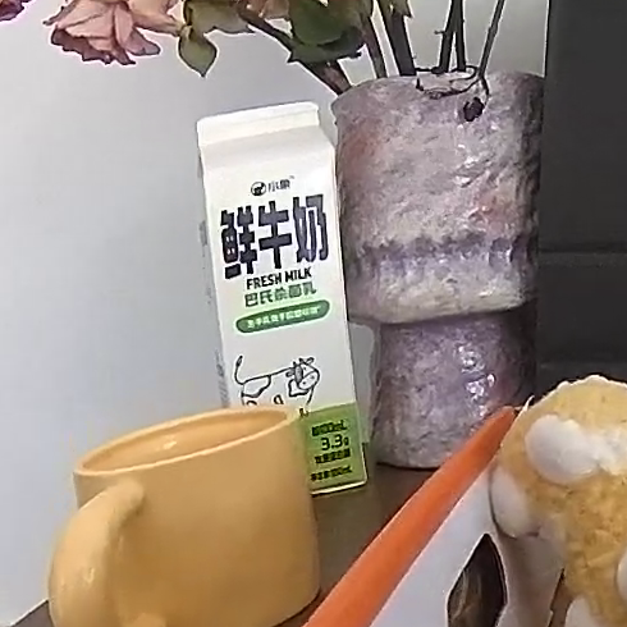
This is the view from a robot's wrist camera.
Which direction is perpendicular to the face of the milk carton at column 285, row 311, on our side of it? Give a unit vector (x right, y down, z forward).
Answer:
(0.17, 0.03, -0.98)
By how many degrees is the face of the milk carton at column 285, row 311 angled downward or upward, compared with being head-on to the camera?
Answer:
1° downward
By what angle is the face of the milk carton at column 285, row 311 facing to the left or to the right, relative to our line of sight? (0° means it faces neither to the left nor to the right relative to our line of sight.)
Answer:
8° to the right
